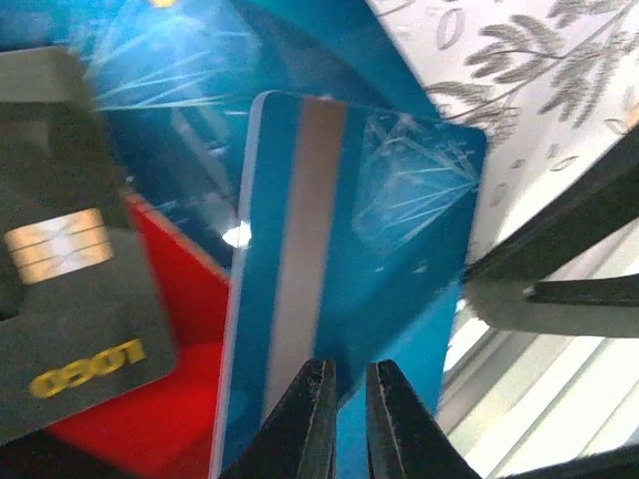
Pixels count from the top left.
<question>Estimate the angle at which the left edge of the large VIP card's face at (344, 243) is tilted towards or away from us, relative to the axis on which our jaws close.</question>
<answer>towards by 29 degrees</answer>
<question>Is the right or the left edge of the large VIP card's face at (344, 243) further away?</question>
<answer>right</answer>
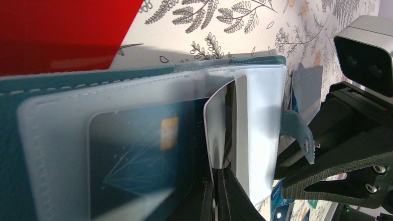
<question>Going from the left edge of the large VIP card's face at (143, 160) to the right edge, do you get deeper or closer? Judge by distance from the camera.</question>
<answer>deeper</answer>
